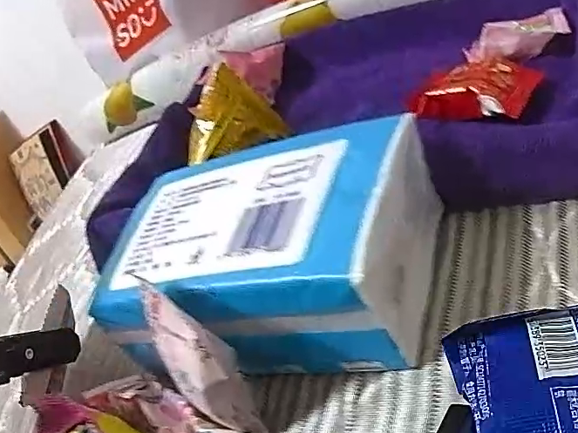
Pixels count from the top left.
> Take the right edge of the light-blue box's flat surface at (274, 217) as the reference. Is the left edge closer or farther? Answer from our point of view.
farther
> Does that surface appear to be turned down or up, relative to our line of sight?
up
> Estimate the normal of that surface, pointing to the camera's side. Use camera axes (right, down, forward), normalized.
(-0.48, -0.67, -0.56)
